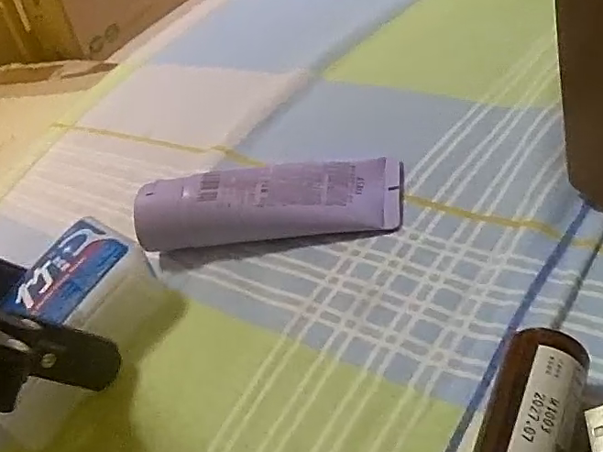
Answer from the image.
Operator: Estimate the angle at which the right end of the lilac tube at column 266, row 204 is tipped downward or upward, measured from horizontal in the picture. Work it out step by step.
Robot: Ends: right column 401, row 194; left column 134, row 219
Result: up by 5 degrees
